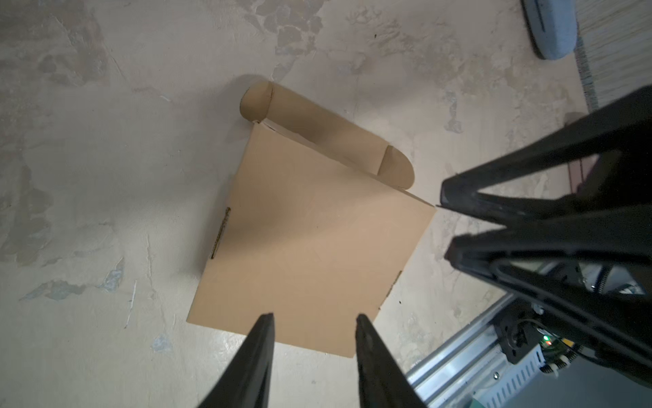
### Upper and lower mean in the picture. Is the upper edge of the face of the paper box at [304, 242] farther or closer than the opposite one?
Closer.

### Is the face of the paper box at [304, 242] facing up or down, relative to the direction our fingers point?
Up.

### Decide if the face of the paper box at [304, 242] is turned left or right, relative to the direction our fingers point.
Right.

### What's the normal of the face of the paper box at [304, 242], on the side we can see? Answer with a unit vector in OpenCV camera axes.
[0.21, 0.33, -0.92]

